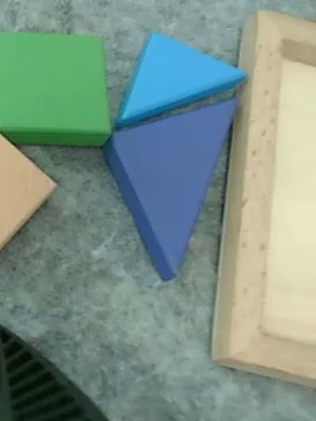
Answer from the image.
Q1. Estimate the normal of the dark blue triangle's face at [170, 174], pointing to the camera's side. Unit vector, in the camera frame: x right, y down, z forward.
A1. [0.43, -0.35, -0.83]

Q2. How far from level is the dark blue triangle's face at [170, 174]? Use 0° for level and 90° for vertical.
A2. 1°

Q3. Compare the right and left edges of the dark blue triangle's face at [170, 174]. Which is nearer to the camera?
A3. the left edge

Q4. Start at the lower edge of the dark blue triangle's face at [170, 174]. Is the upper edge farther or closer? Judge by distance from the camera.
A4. farther

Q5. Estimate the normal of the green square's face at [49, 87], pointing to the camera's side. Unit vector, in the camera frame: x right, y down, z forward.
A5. [0.43, -0.36, -0.83]

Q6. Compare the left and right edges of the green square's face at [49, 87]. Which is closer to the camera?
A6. the left edge

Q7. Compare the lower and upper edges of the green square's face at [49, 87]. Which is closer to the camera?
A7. the lower edge

